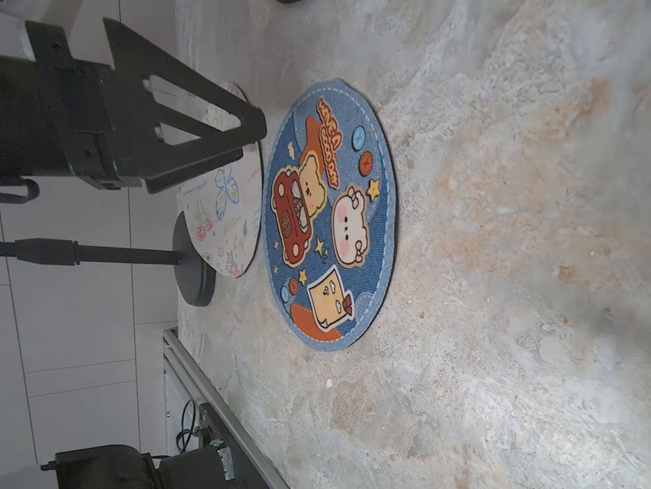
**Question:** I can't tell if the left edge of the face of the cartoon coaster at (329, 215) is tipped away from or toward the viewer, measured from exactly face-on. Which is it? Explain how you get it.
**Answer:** Normal (right, down, forward): [-0.86, -0.04, -0.51]
Result: away from the viewer

